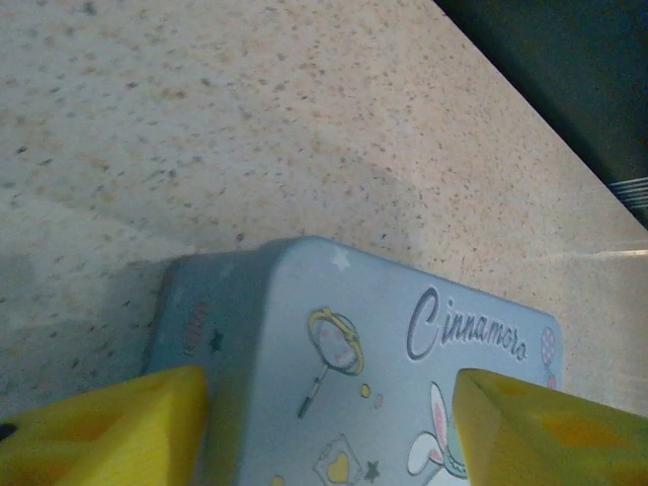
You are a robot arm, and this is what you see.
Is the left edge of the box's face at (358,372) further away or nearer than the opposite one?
Nearer
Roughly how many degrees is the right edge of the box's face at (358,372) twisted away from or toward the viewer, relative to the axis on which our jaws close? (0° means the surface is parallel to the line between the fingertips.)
41° away
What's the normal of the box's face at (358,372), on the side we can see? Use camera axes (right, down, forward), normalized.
[0.63, -0.09, -0.77]
